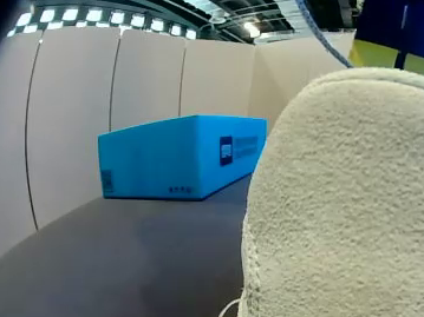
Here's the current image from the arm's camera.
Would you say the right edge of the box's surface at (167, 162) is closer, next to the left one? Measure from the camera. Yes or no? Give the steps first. Normal (right, down, forward): [-0.49, 0.15, -0.86]
Result: Yes.
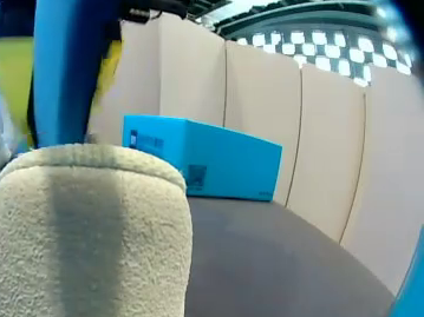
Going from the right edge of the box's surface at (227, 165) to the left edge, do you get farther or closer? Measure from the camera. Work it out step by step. Normal (right, down, forward): [0.60, 0.20, -0.78]
Result: Closer.
